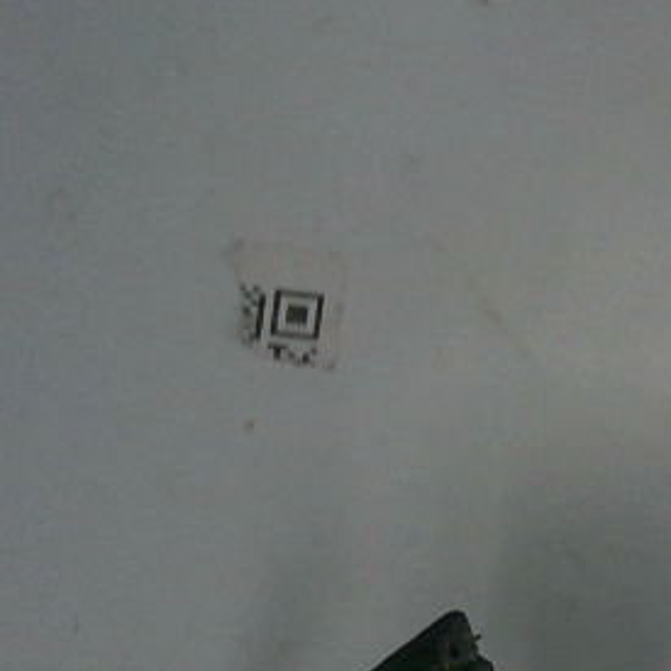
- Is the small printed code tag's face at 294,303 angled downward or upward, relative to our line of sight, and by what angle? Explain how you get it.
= Normal (right, down, forward): [-0.32, -0.17, -0.93]
Result: up by 12°
